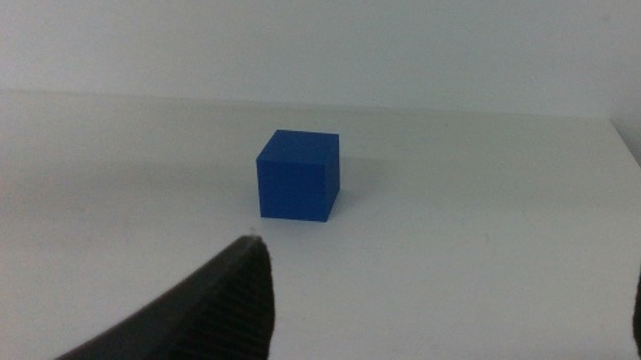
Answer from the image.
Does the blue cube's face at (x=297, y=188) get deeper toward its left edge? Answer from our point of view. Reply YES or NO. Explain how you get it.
Normal (right, down, forward): [-0.17, 0.52, -0.84]
Result: YES

